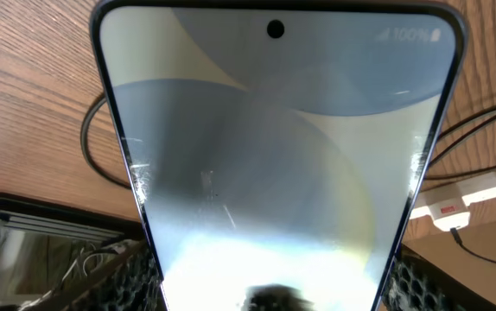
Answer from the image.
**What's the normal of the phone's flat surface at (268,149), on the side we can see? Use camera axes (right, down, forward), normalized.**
[-0.14, 0.47, -0.87]

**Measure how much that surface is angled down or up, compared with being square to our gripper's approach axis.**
2° down

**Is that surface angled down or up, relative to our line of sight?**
Down

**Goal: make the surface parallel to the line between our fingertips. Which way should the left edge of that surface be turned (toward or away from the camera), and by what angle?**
Turn it 3° toward the camera

